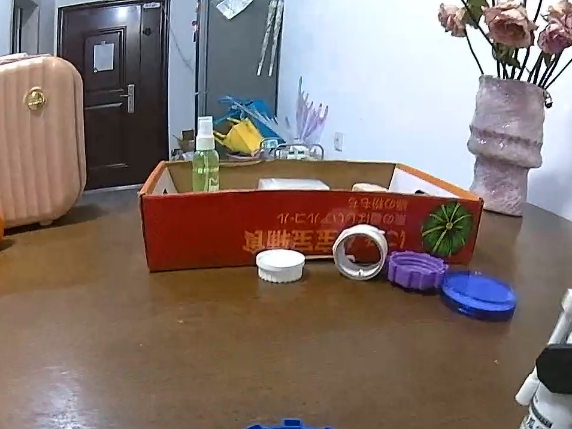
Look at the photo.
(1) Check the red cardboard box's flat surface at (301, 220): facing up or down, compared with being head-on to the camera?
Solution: down
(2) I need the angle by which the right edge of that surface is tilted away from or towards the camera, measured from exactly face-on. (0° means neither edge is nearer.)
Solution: 13 degrees away
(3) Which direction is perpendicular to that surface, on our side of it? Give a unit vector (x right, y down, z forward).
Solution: [0.18, 0.29, -0.94]
